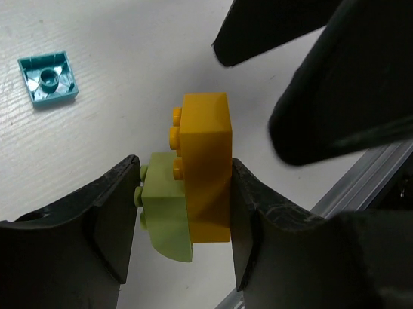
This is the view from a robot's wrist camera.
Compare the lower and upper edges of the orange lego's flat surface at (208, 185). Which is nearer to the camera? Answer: Upper
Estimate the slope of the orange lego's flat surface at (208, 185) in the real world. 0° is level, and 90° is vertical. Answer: 43°
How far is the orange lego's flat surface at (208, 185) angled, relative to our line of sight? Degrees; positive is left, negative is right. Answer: -4
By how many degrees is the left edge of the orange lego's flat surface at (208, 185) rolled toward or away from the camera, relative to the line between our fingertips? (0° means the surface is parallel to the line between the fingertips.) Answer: Toward by 2°
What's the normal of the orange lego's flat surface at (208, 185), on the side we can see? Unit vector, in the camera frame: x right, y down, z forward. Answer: [0.05, 0.57, -0.82]
